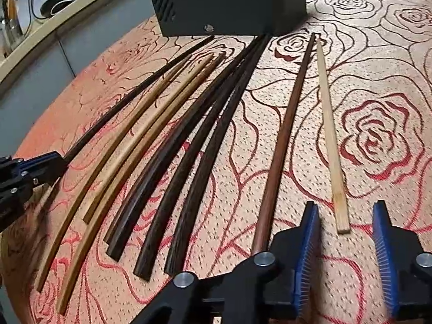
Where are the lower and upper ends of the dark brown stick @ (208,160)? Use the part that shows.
(172,275) and (262,49)
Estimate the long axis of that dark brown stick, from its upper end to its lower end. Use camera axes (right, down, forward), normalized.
(-0.32, 0.78, -0.54)
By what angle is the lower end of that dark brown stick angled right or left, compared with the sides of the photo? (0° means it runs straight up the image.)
Left by 22 degrees
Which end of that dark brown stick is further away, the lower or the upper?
Upper
